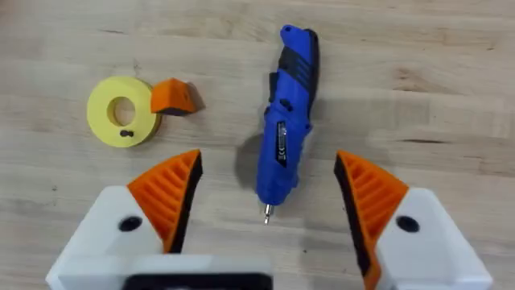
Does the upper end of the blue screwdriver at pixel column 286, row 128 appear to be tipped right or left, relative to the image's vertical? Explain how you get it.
Ends: upper column 307, row 28; lower column 266, row 224
Result: Right

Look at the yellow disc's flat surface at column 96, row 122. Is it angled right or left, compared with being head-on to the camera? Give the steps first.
Normal (right, down, forward): x=-0.08, y=0.05, z=-0.99
Result: Left

